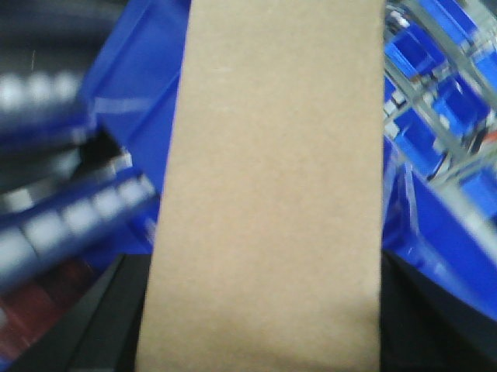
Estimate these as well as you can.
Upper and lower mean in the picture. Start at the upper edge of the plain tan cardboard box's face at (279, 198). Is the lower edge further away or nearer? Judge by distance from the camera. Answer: nearer
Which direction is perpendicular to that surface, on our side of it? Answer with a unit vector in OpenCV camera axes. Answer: [-0.08, -0.20, -0.98]
